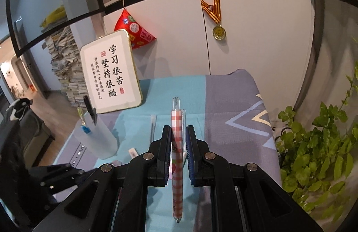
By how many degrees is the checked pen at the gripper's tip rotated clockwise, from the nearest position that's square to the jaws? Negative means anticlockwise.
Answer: 1
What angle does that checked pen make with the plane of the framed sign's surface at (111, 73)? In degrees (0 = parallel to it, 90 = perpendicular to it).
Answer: 22 degrees
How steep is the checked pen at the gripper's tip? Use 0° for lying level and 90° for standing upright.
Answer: 41 degrees
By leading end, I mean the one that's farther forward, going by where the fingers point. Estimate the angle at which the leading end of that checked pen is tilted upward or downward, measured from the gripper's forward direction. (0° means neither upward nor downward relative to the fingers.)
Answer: 65 degrees up
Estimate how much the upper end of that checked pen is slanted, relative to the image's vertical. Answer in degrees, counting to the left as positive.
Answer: -1
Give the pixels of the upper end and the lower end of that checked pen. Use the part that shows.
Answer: (178, 97) and (177, 222)
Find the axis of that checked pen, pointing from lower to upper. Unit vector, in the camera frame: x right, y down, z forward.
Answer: x=0.01, y=-1.00, z=0.02
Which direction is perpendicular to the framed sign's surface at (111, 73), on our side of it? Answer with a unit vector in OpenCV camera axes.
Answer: x=0.00, y=0.36, z=-0.93
